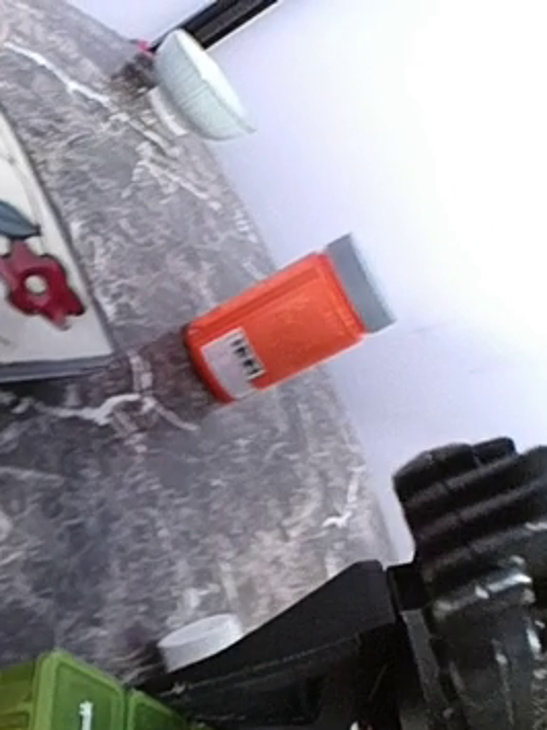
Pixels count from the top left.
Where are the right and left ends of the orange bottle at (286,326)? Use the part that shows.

(375,282) and (198,371)

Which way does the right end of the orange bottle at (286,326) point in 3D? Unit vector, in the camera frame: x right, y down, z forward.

(0.88, -0.42, -0.24)

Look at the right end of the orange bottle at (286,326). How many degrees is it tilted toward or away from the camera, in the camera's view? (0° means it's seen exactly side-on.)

12° toward

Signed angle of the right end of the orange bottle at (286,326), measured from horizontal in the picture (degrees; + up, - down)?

27

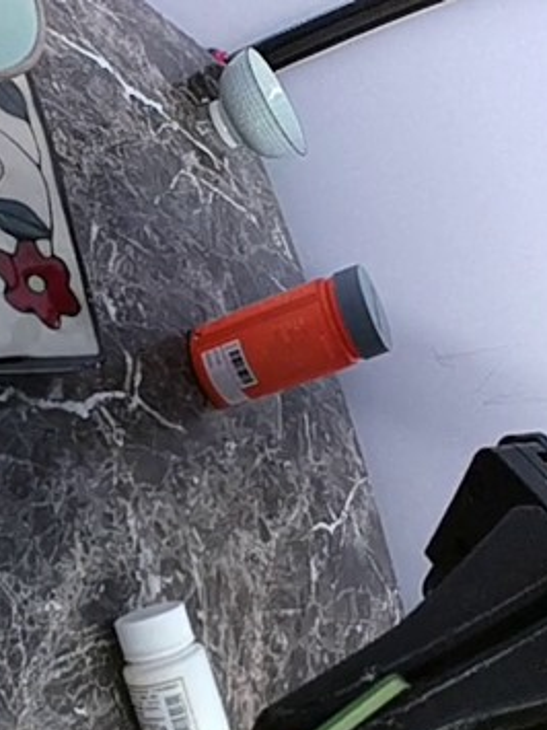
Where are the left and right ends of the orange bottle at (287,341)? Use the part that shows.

(193,374) and (382,310)

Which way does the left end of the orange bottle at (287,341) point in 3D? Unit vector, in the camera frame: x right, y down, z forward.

(-0.91, 0.31, 0.29)

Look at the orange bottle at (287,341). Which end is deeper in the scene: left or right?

left

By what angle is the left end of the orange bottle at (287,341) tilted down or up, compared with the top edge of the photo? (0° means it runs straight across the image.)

19° down

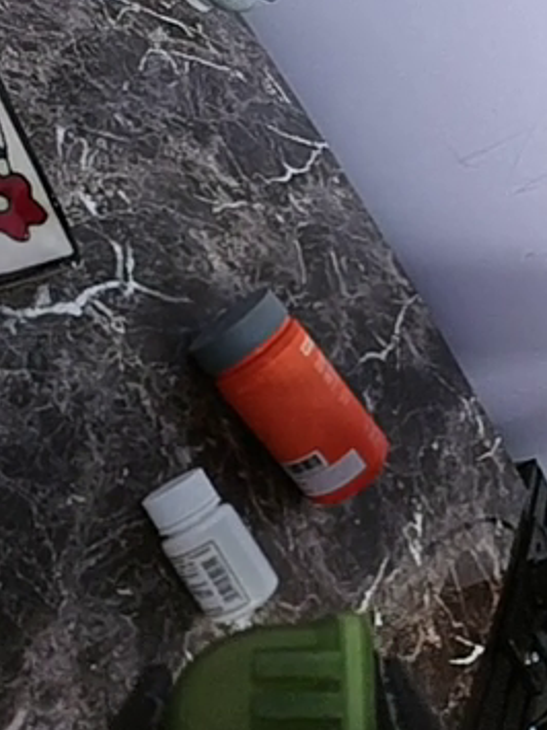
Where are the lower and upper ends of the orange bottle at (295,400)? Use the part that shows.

(362,489) and (228,310)

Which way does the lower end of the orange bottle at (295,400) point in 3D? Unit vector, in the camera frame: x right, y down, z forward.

(0.58, 0.78, 0.24)

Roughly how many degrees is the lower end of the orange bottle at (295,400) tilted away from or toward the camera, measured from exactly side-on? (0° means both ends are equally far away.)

17° away

